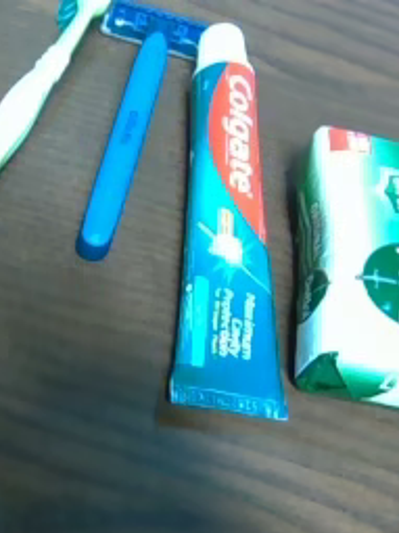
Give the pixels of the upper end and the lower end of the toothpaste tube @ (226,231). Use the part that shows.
(223,23) and (228,419)

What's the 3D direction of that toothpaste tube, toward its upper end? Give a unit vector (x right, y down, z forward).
(-0.01, -0.86, 0.51)

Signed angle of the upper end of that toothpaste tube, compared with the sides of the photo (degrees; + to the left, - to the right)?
1

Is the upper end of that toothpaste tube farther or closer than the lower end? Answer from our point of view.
Farther

